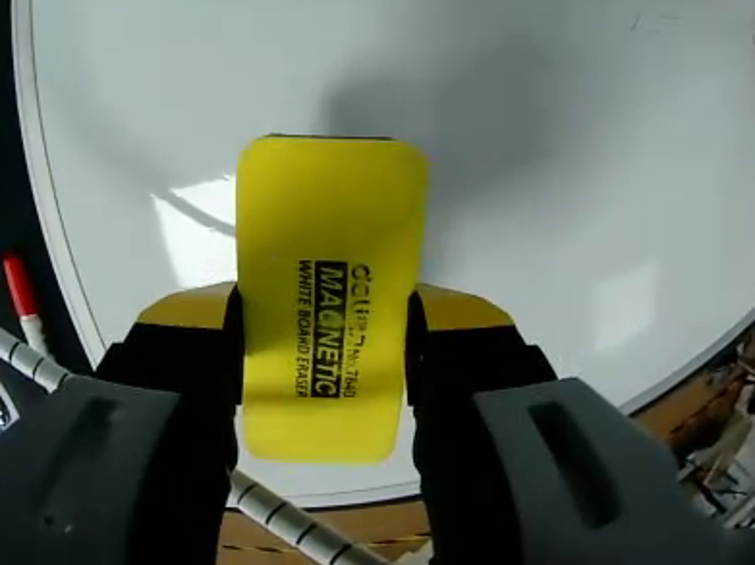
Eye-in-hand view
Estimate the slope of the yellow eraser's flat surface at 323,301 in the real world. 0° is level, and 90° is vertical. 6°
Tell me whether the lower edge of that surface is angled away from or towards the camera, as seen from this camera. away from the camera
